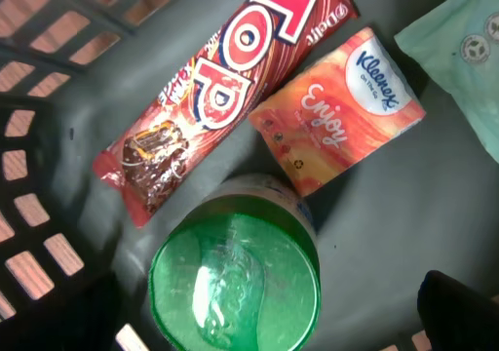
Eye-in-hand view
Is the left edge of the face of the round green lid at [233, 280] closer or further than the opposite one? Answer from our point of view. Further.
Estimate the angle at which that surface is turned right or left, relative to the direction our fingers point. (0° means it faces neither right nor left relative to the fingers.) Left by 5°.
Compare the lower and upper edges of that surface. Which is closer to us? Upper.
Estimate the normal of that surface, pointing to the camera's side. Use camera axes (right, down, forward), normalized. x=-0.14, y=0.15, z=-0.98
